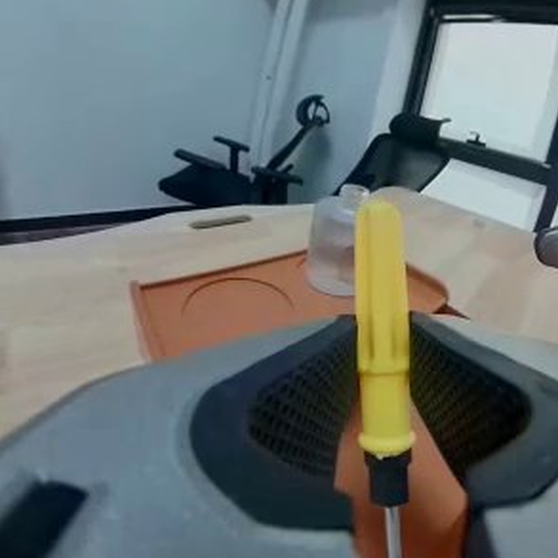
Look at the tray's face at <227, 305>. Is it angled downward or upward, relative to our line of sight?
upward

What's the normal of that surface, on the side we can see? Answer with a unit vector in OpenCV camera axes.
x=0.10, y=-0.82, z=-0.57

